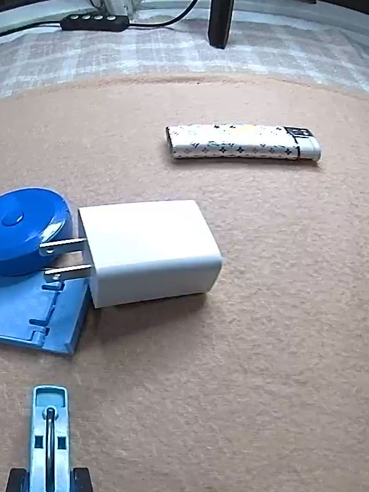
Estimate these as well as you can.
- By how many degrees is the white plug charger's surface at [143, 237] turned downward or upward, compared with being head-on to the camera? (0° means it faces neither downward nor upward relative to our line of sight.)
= 41° upward
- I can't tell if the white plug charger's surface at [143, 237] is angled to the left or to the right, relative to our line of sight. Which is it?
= to the right
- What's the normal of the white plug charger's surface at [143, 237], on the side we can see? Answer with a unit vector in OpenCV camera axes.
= (0.24, -0.62, -0.74)
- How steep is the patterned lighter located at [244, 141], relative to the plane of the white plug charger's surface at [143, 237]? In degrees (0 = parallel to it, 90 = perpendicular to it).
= 15°
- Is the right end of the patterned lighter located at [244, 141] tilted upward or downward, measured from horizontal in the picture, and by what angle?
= 1° downward
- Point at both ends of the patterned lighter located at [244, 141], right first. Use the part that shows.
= [320, 145] and [167, 144]
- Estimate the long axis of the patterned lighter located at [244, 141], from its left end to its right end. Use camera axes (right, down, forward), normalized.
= (1.00, -0.08, 0.05)
